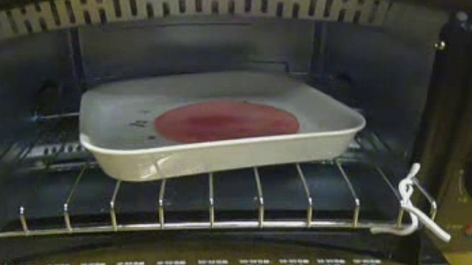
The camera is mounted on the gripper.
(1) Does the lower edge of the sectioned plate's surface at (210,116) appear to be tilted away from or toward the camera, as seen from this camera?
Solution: Toward
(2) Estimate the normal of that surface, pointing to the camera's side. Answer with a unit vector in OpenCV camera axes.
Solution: (0.01, -0.87, -0.49)
